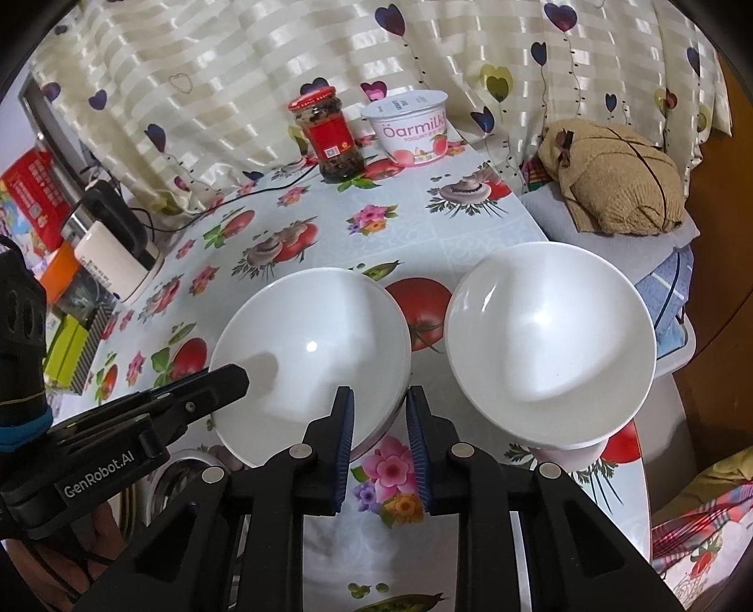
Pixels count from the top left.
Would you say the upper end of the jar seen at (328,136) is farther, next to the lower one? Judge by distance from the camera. No.
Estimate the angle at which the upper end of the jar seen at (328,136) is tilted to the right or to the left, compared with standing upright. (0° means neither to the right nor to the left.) 0°.
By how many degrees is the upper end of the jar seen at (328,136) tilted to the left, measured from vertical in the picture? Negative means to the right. 24
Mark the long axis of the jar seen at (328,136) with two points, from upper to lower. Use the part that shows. (308,92) and (347,180)
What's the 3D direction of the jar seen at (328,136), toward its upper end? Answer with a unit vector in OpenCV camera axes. (-0.29, -0.57, -0.77)
